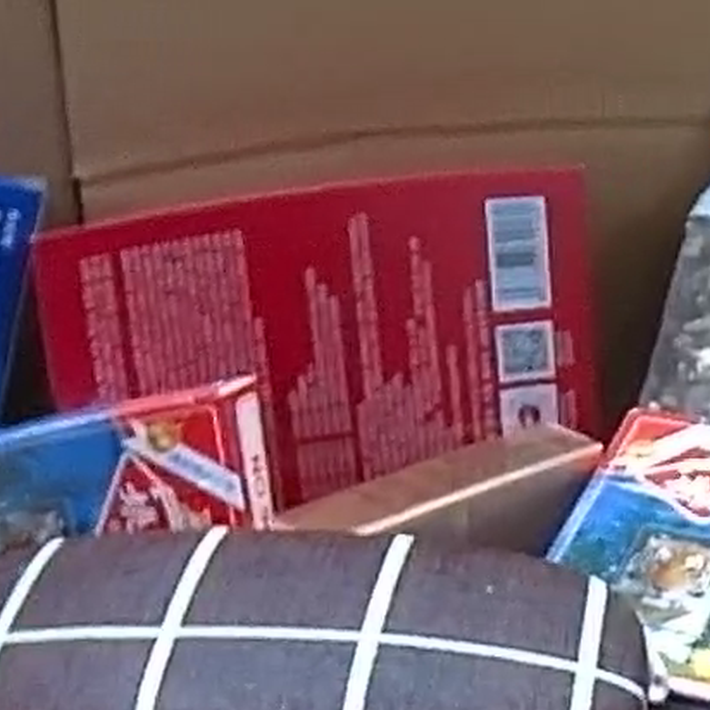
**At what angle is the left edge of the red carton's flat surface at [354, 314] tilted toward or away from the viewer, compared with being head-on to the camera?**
12 degrees toward the viewer

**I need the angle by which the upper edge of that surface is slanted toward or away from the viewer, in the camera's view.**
2 degrees toward the viewer

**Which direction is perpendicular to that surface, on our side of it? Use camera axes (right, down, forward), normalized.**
[0.22, 0.07, -0.97]

